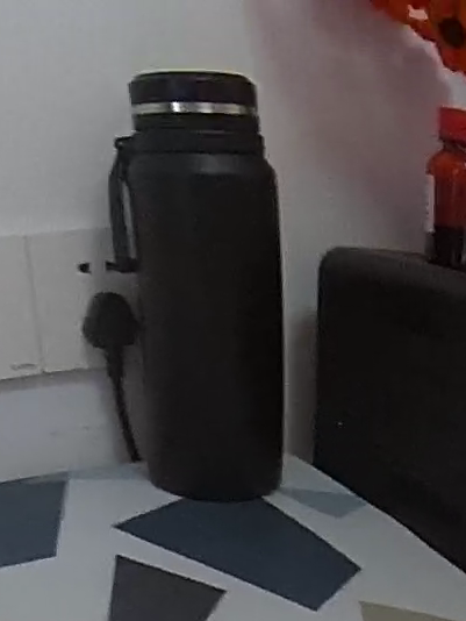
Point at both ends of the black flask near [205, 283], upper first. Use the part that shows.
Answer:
[175, 72] and [220, 500]
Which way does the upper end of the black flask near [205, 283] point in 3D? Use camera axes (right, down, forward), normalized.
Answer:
x=-0.04, y=-0.99, z=-0.15
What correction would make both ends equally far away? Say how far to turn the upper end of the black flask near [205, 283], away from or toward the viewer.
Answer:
turn it away from the viewer by 7 deg
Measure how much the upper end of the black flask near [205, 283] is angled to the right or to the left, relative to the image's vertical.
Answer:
left by 6 deg
